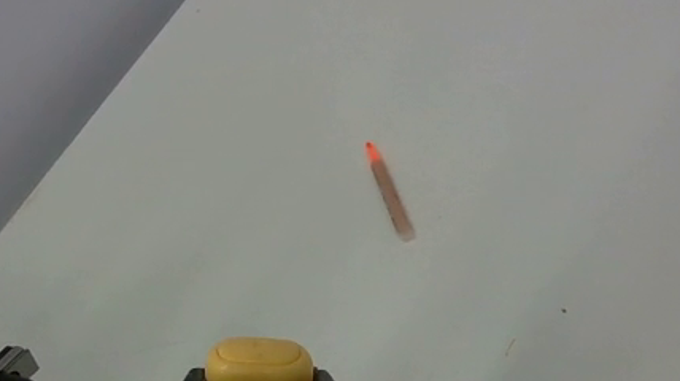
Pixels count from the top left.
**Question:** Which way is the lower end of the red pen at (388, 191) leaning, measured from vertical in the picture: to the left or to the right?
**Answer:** Right.

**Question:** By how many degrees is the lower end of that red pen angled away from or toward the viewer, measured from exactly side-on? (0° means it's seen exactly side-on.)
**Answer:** 35° toward.

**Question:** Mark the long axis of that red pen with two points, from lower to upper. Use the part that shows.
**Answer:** (409, 240) and (368, 141)

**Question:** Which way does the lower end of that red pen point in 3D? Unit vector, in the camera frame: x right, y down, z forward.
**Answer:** x=0.28, y=0.75, z=-0.60

